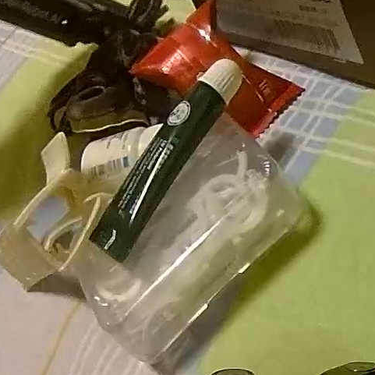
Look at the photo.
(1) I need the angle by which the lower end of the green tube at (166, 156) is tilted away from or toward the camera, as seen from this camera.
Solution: 7° toward the camera.
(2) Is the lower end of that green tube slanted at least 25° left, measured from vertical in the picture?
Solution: Yes.
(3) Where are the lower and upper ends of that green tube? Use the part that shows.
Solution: (105, 253) and (236, 63)
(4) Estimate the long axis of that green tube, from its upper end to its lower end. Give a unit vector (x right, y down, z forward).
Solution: x=-0.59, y=0.80, z=-0.09
